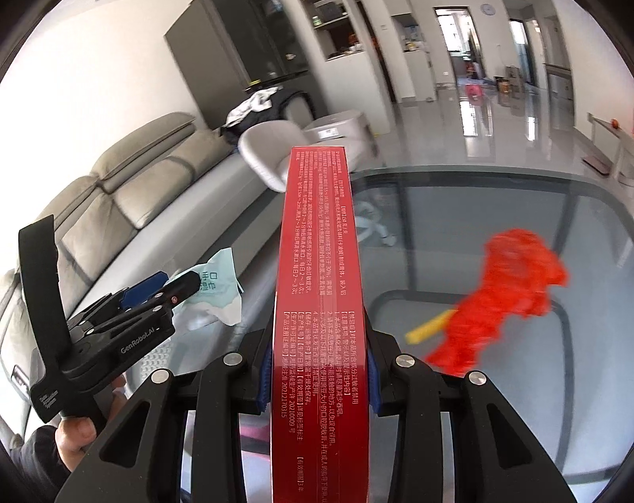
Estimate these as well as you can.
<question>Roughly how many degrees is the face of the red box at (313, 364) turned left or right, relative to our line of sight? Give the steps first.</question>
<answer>Normal (right, down, forward): (-0.01, -0.54, -0.84)
Result: 1° left</answer>
